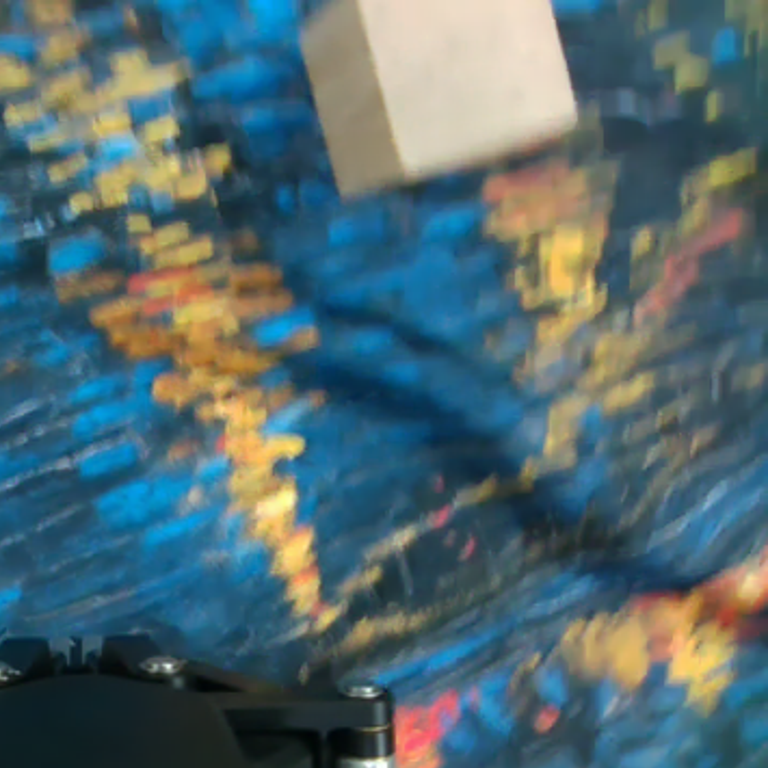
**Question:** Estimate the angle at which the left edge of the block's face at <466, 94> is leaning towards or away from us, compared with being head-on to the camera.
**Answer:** 24° towards us

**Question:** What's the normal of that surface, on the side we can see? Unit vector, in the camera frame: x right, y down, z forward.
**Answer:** x=0.34, y=0.12, z=-0.93

